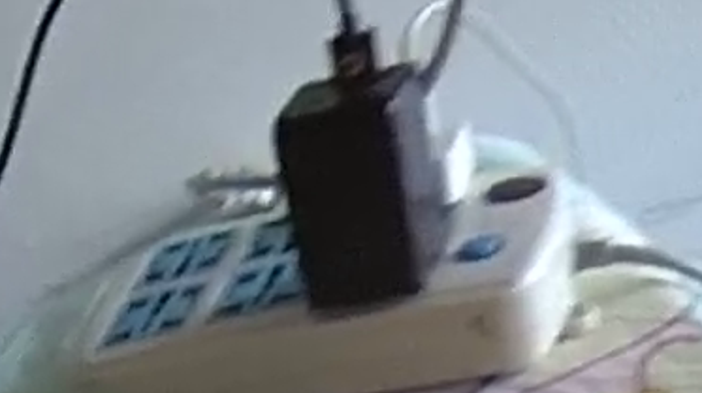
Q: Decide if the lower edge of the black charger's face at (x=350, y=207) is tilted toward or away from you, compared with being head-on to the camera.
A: Away
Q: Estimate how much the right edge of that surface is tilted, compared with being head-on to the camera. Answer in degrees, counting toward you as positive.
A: 9
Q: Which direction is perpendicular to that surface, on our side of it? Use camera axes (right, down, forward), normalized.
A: [-0.15, 0.37, -0.92]
